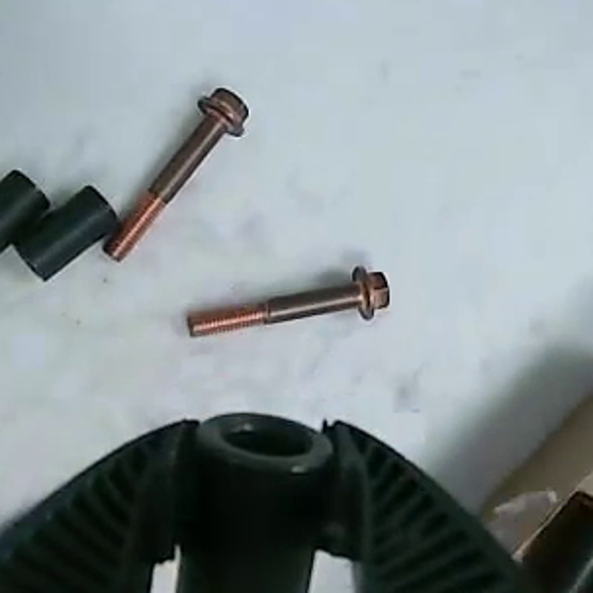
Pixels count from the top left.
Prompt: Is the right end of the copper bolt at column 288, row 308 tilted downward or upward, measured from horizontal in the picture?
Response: upward

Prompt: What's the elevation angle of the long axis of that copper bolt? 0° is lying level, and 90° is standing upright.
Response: 5 degrees

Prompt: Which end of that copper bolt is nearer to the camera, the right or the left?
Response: the left end

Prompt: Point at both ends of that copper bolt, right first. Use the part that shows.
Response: column 389, row 289 and column 188, row 326

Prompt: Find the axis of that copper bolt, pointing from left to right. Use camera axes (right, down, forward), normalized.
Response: [0.97, -0.18, 0.17]

